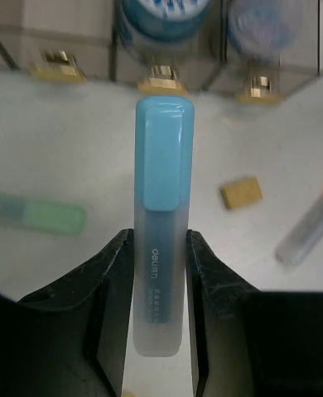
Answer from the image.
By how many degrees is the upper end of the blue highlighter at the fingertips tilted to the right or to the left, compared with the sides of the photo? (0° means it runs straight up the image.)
1 degree right
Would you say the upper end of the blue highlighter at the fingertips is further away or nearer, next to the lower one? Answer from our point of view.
nearer
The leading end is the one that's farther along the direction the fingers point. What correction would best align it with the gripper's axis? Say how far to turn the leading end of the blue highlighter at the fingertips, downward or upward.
turn it 52 degrees down
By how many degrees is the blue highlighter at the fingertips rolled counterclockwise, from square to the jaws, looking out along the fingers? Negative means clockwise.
-2
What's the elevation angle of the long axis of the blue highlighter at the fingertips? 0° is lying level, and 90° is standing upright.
14 degrees
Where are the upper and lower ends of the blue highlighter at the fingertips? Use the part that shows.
(x=163, y=96) and (x=157, y=356)
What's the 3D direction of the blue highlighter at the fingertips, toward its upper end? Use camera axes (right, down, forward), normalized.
[0.02, -0.98, -0.22]
